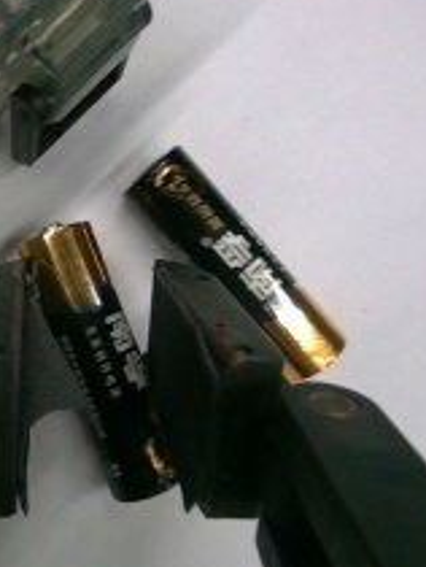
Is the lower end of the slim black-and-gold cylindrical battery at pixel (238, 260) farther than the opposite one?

Yep.

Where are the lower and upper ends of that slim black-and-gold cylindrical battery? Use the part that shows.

(331, 363) and (152, 165)

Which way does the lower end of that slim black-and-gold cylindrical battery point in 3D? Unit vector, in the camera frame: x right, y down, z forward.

(0.64, 0.74, 0.22)

